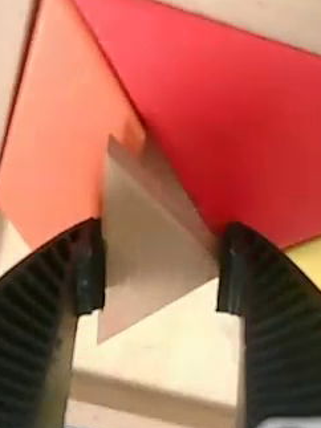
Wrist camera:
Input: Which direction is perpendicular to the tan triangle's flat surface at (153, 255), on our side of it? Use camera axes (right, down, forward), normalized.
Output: x=-0.05, y=0.56, z=-0.83
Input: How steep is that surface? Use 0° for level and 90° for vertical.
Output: 1°
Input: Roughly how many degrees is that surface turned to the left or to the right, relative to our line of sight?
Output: Left by 4°
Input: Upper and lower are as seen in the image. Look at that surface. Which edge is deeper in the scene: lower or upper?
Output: Lower
